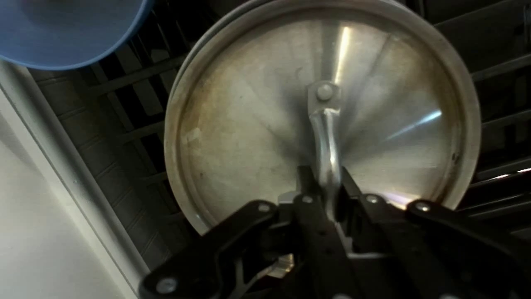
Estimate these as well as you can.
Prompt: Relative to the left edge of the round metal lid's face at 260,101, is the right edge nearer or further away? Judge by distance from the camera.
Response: Nearer

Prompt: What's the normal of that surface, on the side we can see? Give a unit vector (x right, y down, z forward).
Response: x=-0.15, y=0.23, z=-0.96

